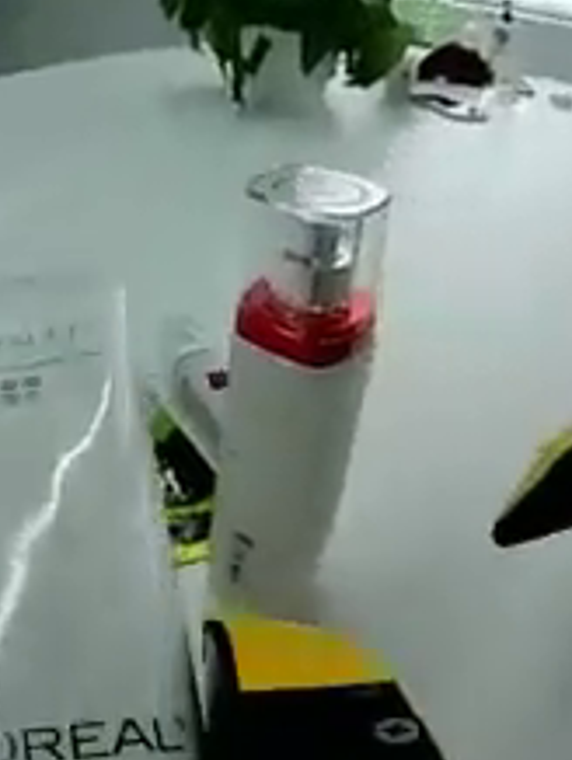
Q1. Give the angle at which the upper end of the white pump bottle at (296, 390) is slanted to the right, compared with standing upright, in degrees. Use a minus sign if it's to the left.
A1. 2

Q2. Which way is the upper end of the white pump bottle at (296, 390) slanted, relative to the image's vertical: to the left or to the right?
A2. right

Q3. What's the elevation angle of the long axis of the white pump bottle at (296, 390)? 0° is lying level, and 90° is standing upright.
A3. 85°

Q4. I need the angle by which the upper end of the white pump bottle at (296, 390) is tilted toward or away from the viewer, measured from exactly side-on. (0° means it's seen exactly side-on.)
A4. toward by 31°

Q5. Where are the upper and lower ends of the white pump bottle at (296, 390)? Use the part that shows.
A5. (330, 167) and (246, 610)

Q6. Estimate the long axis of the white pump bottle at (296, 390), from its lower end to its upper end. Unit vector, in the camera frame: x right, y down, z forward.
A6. x=0.15, y=-0.88, z=-0.46

